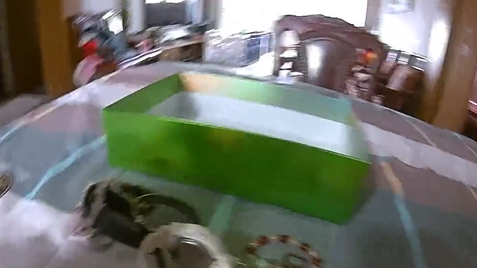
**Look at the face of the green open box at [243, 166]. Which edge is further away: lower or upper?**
The lower edge.

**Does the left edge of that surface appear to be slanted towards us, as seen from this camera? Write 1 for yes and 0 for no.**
0

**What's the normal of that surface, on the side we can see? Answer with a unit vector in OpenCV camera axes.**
[-0.26, 0.39, -0.88]

